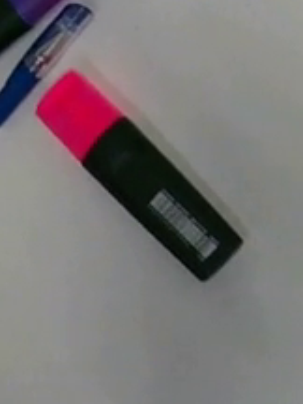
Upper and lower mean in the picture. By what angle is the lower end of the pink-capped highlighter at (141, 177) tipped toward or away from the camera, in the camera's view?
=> 17° toward the camera
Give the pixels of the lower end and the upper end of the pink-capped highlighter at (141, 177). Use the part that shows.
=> (224, 264) and (55, 86)
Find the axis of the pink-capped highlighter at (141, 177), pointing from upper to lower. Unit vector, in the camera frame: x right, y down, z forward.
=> [0.67, 0.70, -0.25]
